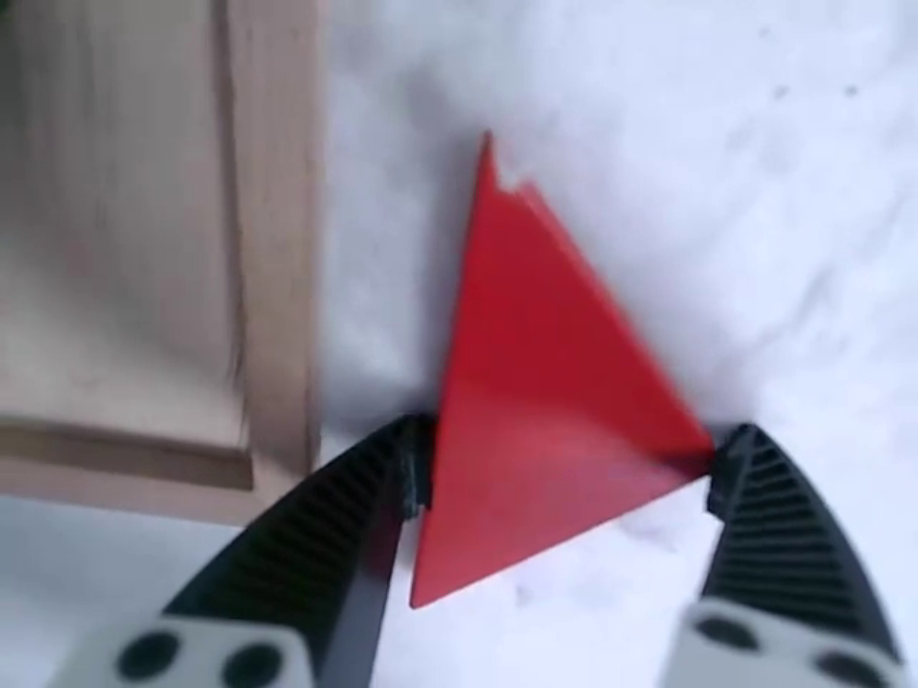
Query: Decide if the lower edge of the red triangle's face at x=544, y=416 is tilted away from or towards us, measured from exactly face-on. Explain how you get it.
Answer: Normal (right, down, forward): (-0.05, 0.49, -0.87)
Result: Away.
